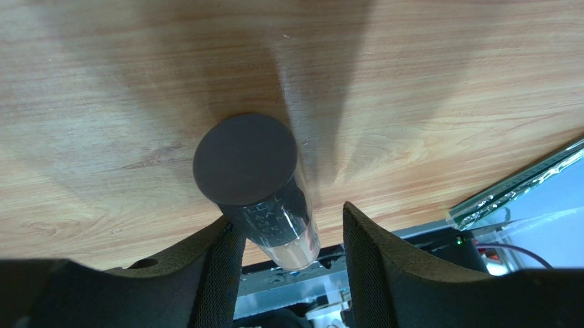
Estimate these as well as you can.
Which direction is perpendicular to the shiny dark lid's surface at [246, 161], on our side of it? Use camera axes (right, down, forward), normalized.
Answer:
[-0.08, -0.43, -0.90]
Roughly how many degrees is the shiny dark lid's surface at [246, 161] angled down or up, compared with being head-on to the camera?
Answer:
26° up
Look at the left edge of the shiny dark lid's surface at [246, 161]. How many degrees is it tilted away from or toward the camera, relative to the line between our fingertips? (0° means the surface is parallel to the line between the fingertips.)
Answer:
4° away from the camera
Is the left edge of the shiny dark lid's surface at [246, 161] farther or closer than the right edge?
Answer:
Farther
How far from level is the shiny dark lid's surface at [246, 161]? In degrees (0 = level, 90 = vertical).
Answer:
88°
